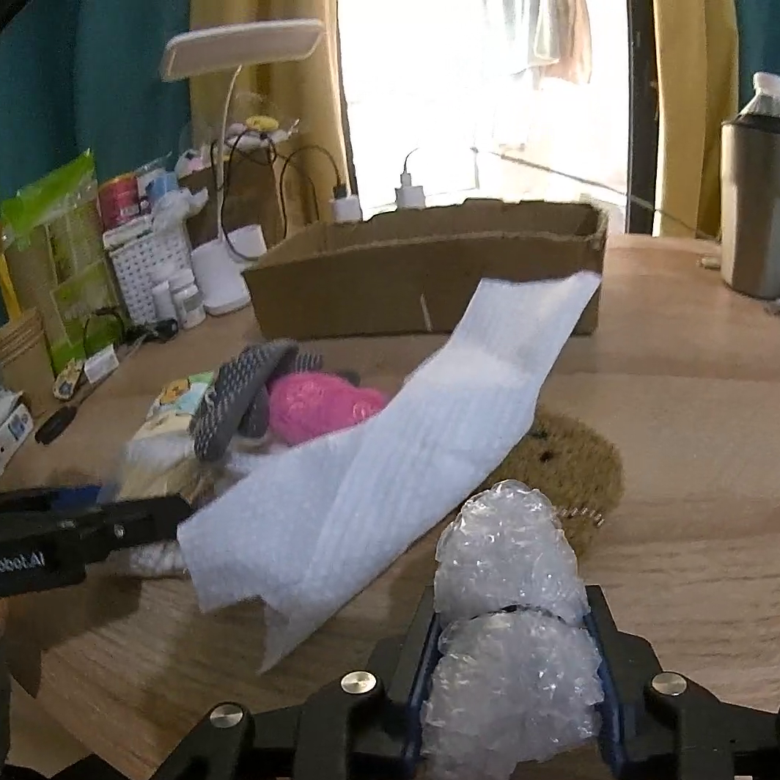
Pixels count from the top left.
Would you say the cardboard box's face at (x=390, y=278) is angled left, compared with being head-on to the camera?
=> yep
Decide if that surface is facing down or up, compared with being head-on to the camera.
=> down
